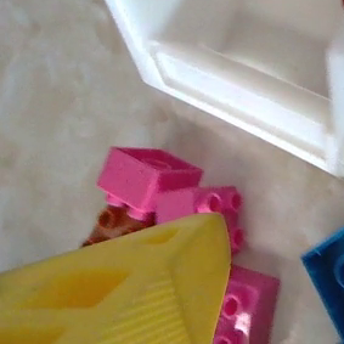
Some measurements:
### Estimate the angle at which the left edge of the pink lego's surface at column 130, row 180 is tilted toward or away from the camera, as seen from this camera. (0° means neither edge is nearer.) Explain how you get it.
Normal (right, down, forward): (-0.65, -0.05, -0.76)
Result: 45° away

